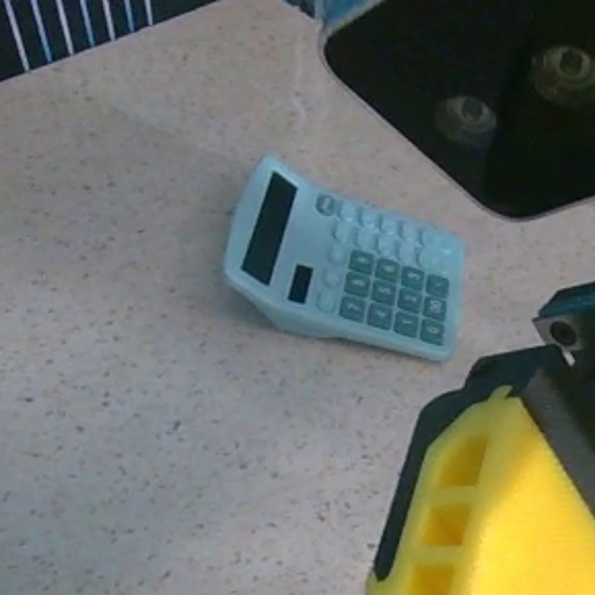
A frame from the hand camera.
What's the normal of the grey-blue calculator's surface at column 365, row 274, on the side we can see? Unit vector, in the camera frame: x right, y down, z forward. (0.16, -0.67, -0.73)
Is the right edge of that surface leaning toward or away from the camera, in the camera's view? away from the camera
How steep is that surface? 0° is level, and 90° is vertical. 8°
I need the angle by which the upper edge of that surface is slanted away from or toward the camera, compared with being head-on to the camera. away from the camera by 45°
